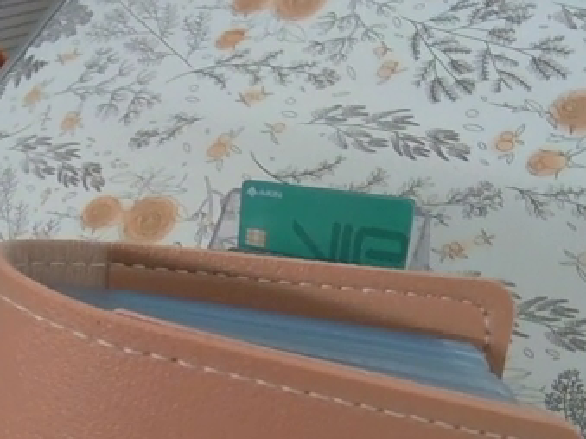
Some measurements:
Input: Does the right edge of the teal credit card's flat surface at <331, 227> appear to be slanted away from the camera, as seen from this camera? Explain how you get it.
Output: Normal (right, down, forward): x=-0.40, y=-0.11, z=-0.91
Result: nope
